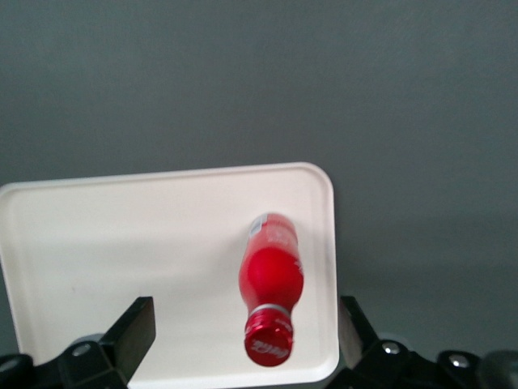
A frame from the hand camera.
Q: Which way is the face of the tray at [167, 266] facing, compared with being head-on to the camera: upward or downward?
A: downward
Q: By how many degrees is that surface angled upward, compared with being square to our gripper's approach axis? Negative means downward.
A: -2
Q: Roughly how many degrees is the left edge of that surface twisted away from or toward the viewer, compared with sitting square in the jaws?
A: away from the viewer by 1 degree
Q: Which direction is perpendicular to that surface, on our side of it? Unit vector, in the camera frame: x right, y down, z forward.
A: x=-0.03, y=0.16, z=-0.99
